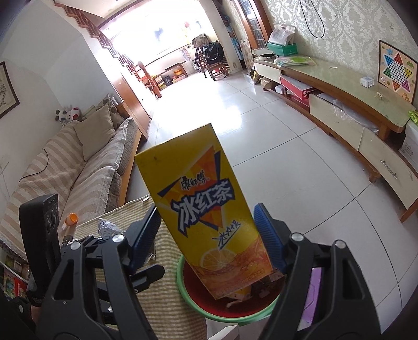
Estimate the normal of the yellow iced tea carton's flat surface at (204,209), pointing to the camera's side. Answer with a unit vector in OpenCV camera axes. (0.15, 0.04, -0.99)
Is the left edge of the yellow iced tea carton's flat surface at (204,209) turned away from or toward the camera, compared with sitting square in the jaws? toward the camera
